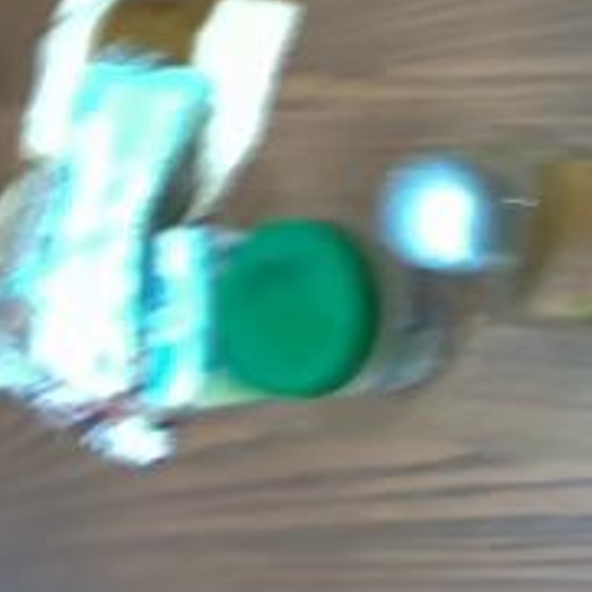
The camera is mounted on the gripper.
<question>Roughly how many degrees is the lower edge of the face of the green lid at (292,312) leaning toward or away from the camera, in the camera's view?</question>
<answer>toward the camera by 3 degrees</answer>
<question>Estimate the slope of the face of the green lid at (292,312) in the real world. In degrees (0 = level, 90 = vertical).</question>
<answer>1 degree</answer>
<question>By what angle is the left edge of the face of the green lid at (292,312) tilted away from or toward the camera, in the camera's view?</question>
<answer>away from the camera by 34 degrees</answer>
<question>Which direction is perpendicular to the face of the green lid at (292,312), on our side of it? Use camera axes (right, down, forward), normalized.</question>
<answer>x=-0.56, y=-0.06, z=-0.83</answer>
